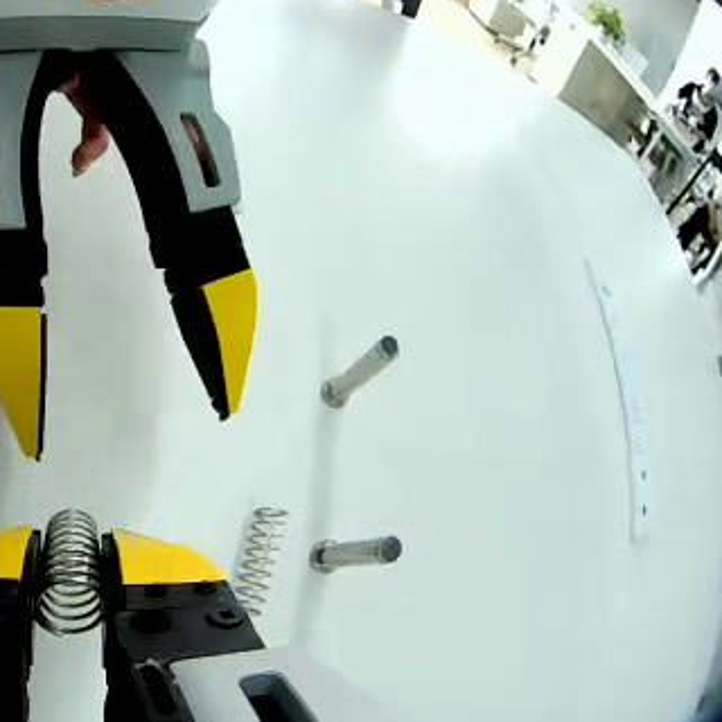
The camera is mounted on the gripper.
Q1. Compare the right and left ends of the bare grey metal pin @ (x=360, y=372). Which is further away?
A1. left

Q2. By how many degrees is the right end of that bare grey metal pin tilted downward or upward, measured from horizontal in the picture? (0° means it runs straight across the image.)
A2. 40° up

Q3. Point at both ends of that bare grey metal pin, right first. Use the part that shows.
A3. (x=396, y=341) and (x=323, y=401)

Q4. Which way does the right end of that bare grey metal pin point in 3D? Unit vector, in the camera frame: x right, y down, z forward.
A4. (0.49, -0.40, -0.78)

